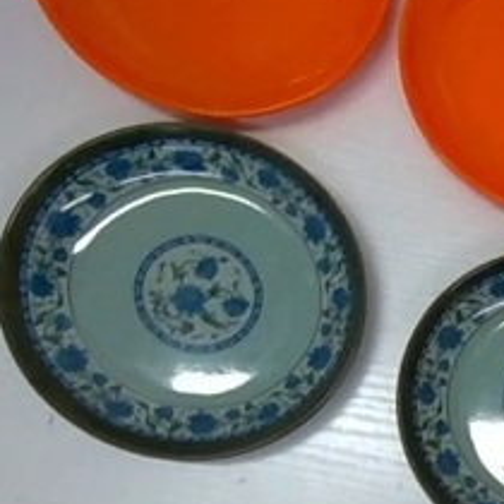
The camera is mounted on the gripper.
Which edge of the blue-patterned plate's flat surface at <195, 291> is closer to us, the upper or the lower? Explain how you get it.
Normal (right, down, forward): x=-0.26, y=-0.20, z=-0.94
Result: the lower edge
